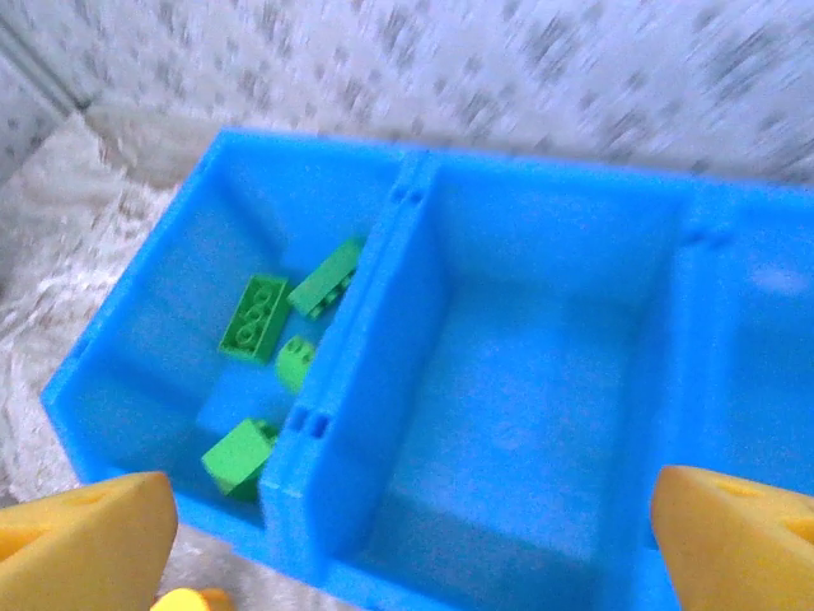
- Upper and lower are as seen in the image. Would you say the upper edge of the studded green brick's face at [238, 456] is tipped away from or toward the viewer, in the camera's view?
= away from the viewer
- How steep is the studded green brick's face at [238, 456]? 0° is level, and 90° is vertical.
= 2 deg
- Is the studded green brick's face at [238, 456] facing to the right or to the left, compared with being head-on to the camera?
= to the left
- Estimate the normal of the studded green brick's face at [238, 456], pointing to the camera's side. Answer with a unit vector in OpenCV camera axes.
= [-0.19, -0.51, -0.84]
